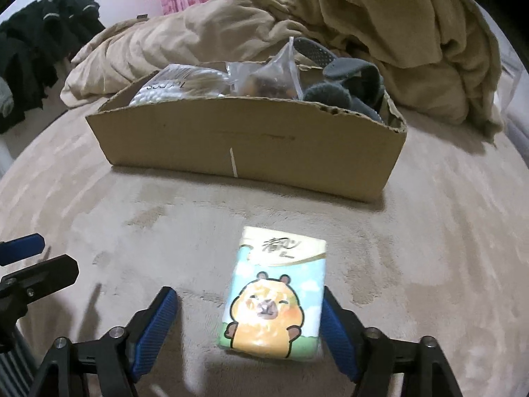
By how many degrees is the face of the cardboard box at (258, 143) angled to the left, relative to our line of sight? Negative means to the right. 16
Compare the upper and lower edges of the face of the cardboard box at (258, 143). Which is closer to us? Upper.
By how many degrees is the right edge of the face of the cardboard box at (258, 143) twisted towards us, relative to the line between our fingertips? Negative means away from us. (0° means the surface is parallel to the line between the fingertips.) 16
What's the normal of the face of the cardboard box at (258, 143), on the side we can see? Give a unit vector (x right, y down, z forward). [-0.22, 0.74, -0.63]
